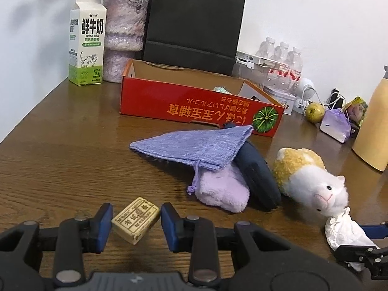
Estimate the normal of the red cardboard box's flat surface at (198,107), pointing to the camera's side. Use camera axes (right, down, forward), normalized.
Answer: (0.16, 0.53, -0.83)
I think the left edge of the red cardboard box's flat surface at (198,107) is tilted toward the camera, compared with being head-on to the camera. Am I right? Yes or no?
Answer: Yes.
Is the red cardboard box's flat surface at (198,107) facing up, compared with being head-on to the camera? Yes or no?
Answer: No.
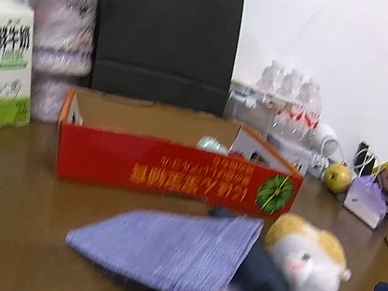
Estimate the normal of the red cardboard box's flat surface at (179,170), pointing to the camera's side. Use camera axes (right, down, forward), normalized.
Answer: (0.25, 0.39, -0.89)
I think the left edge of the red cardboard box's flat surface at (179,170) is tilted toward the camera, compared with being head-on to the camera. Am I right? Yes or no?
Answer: Yes.
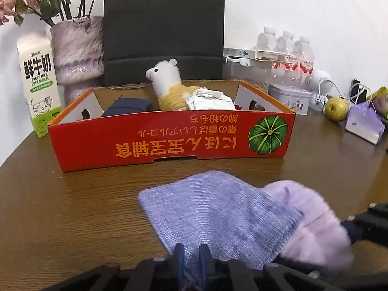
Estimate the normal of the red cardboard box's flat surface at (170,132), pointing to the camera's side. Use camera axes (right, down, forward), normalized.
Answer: (0.15, 0.48, -0.86)
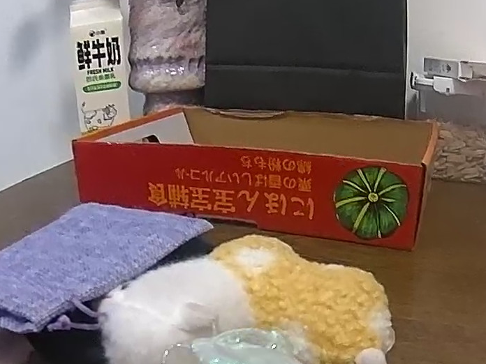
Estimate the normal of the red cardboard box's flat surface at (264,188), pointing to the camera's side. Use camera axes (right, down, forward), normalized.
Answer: (-0.37, 0.30, -0.88)
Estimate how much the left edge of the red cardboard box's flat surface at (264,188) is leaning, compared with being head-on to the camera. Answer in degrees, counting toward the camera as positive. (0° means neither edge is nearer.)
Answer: -21
